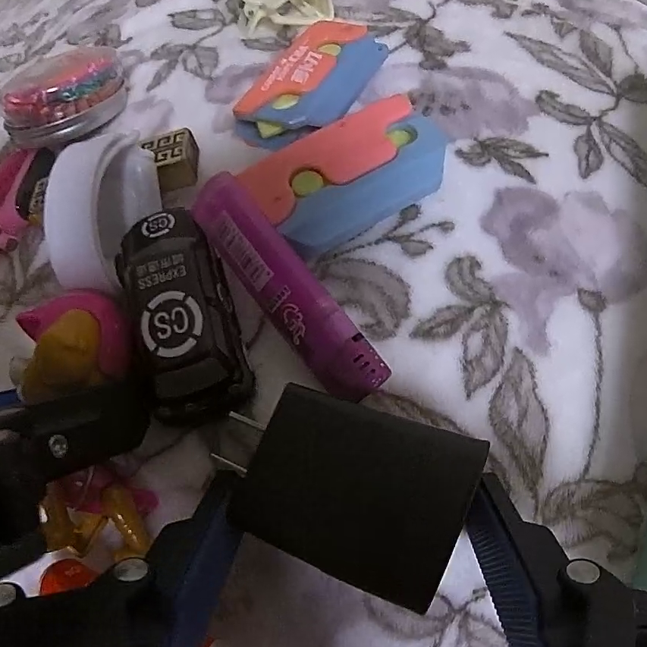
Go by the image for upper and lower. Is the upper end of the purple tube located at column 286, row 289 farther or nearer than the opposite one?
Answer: farther
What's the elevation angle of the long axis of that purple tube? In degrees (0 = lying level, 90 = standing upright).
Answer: 14 deg
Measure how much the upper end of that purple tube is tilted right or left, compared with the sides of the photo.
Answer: 37 deg left
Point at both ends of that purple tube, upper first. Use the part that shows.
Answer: column 206, row 182 and column 367, row 397
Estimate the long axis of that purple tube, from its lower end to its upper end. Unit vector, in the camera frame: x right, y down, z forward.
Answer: [-0.59, -0.78, 0.18]
